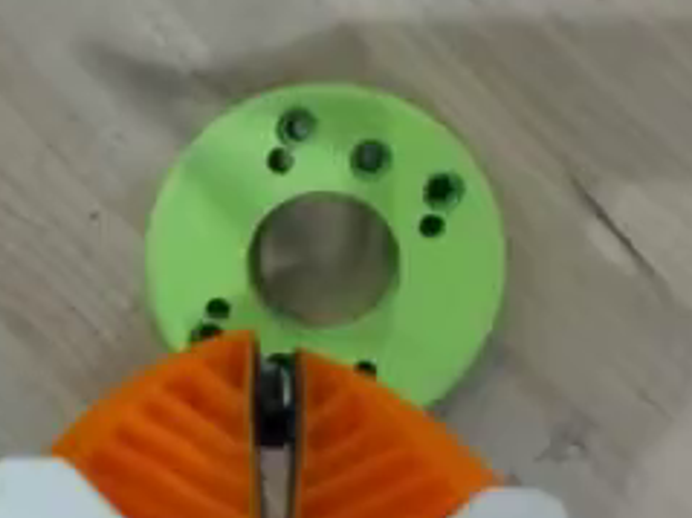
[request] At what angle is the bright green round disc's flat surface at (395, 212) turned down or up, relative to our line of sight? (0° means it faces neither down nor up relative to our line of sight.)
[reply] down by 5°
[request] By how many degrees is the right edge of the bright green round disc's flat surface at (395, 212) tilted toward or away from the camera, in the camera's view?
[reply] away from the camera by 4°
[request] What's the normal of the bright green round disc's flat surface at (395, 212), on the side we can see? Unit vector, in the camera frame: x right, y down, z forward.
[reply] [0.02, 0.13, -0.99]
